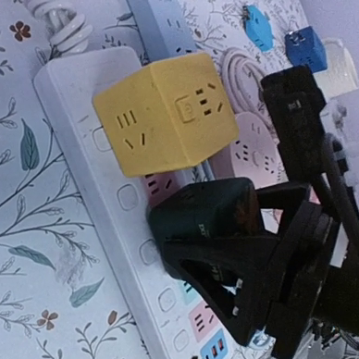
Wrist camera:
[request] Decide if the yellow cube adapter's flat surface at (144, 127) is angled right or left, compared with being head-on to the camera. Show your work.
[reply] Normal (right, down, forward): [-0.61, 0.38, -0.70]
Result: left
